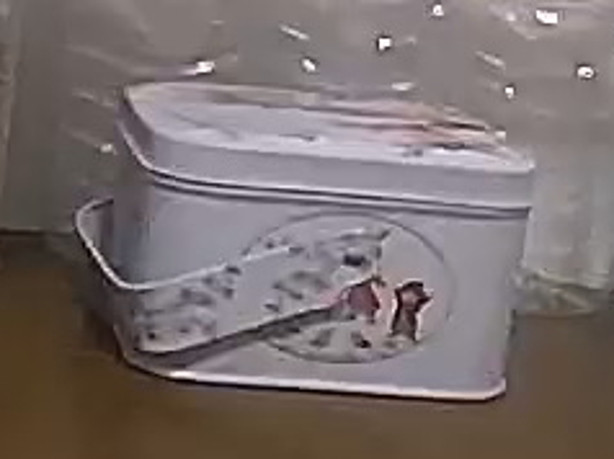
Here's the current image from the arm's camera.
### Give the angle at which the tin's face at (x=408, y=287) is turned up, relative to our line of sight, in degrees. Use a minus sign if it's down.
-15

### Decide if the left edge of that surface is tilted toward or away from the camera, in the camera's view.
toward

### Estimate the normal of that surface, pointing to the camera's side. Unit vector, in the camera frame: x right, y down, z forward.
x=0.27, y=0.22, z=-0.94

